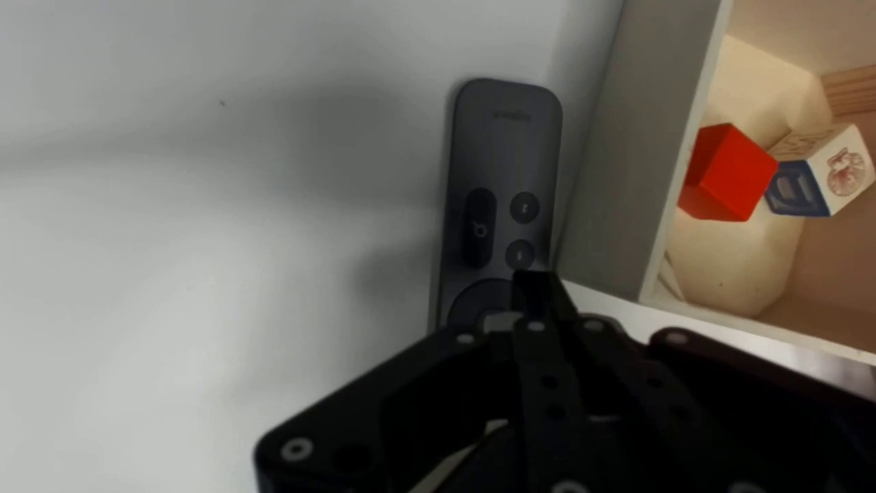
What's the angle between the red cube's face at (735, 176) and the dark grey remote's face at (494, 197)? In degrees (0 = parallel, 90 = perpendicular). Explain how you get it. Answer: Normal (right, down, forward): x=0.20, y=0.11, z=-0.97
Other normal: x=0.24, y=0.06, z=-0.97
Result: 3°
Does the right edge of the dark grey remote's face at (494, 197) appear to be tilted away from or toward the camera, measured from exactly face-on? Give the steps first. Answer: Normal (right, down, forward): x=0.24, y=0.06, z=-0.97
Result: Away
